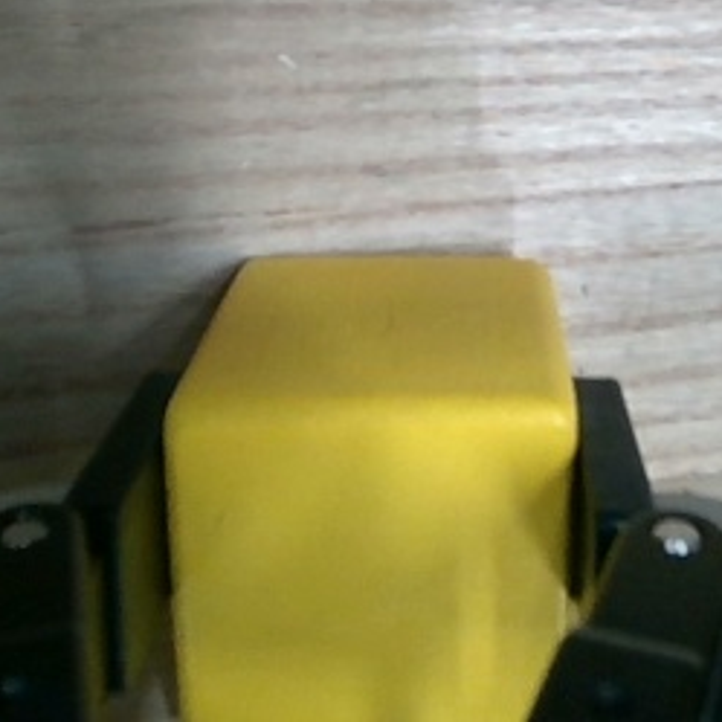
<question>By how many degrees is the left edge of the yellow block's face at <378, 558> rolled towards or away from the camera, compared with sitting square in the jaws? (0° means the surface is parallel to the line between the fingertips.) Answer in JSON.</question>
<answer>{"direction": "none", "degrees": 0}</answer>
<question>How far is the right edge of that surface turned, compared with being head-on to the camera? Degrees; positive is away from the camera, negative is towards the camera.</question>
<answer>-4</answer>
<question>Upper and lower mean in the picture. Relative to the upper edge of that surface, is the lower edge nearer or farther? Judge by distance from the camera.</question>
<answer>Farther.</answer>
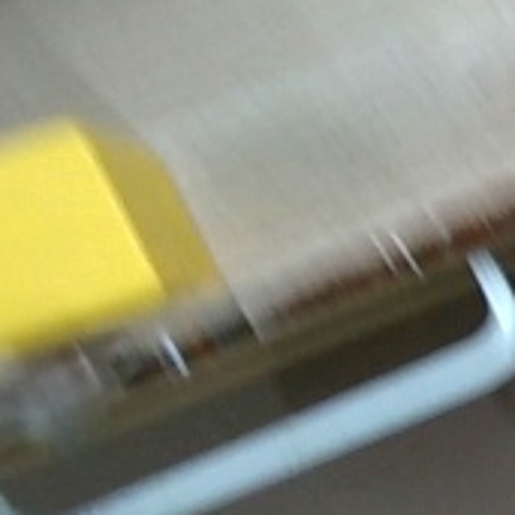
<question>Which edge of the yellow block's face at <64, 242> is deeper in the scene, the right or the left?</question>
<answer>Left.</answer>
